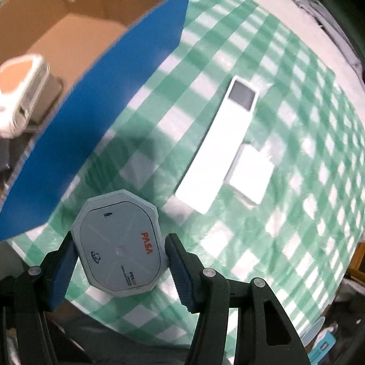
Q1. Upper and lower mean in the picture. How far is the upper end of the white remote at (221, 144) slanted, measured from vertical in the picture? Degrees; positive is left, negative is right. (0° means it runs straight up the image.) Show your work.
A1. Ends: upper (247, 80); lower (189, 206)
Result: -25

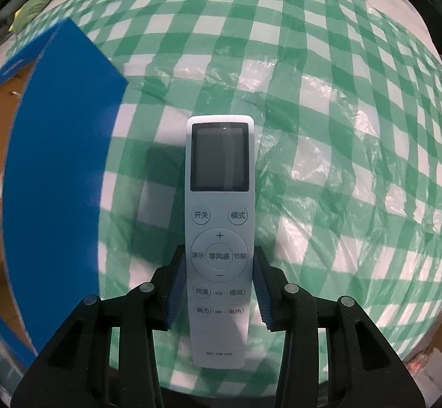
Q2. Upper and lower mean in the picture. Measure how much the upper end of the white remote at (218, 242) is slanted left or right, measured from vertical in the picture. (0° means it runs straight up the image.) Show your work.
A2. Ends: upper (219, 114); lower (217, 368)
Result: 0°

